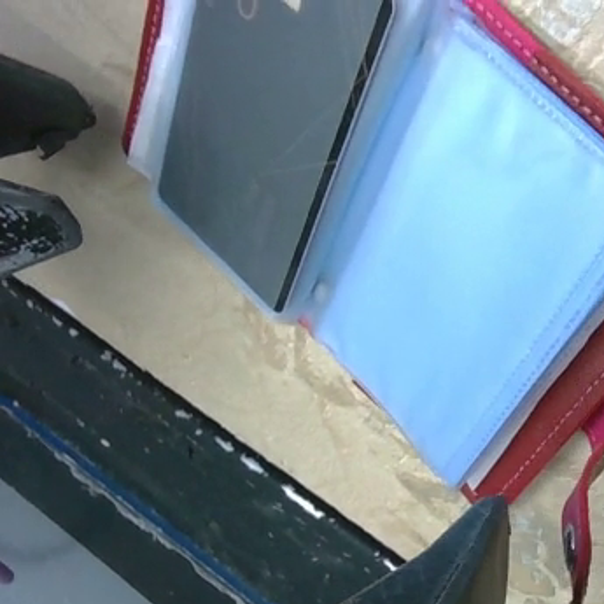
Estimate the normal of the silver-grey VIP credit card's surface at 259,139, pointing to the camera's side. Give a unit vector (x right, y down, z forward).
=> (-0.74, 0.20, -0.65)
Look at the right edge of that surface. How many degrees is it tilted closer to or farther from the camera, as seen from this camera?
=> 50° closer to the camera.
